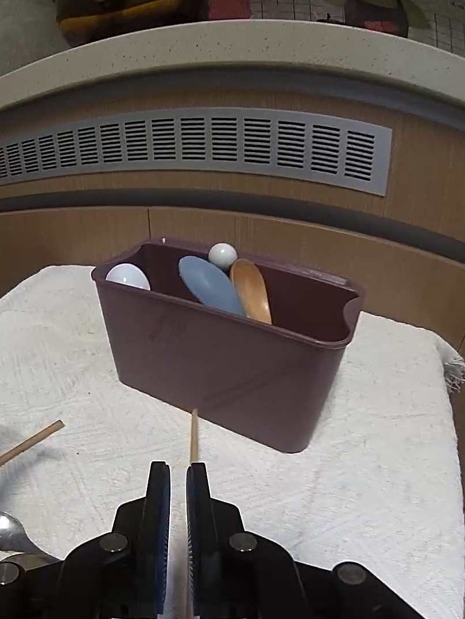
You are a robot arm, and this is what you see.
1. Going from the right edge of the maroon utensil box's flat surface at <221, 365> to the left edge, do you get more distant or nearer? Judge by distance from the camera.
More distant.
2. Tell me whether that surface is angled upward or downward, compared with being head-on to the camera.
Down.
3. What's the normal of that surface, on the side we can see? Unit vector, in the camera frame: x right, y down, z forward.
x=-0.43, y=0.47, z=-0.77
